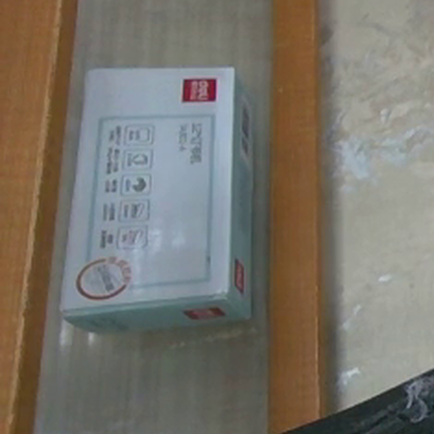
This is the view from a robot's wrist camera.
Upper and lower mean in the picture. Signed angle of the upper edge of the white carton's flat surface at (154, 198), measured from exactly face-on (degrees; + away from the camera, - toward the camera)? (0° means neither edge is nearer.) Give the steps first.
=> Normal (right, down, forward): x=-0.28, y=-0.40, z=-0.87
Result: 26
